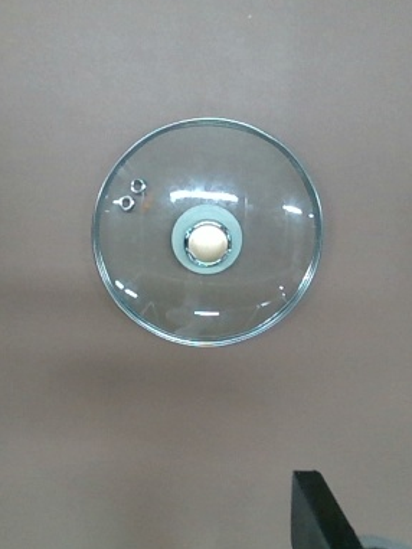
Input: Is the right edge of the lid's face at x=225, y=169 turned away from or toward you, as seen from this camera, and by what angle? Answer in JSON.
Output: {"direction": "away", "degrees": 5}
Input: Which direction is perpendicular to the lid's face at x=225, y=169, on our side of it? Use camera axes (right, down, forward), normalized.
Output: x=0.06, y=0.20, z=-0.98
